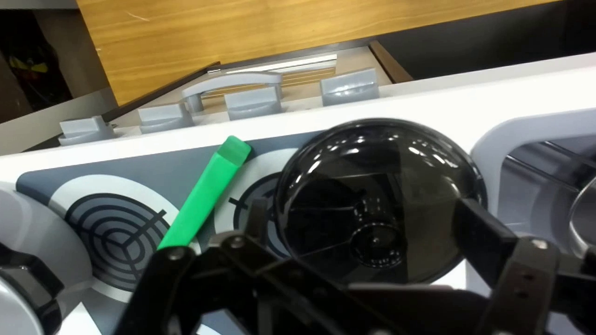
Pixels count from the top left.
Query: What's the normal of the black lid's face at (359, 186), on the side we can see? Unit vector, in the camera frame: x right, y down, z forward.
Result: (-0.12, 0.36, -0.93)
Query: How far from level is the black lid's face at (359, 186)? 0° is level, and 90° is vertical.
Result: 5°
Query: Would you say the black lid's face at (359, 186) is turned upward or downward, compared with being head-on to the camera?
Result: down
